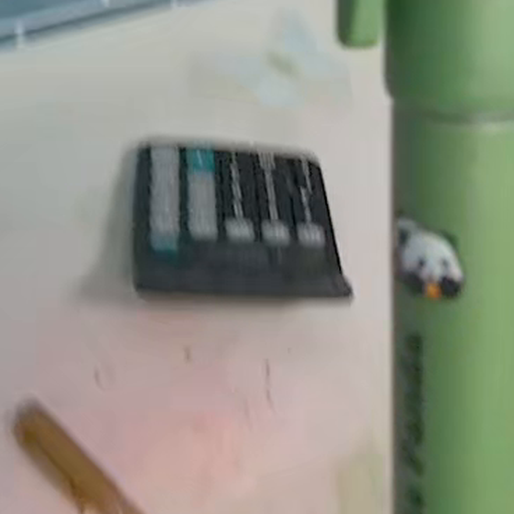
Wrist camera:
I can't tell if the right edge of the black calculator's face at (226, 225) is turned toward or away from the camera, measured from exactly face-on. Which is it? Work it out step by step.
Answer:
Normal (right, down, forward): [0.19, -0.71, -0.68]
Result: away from the camera
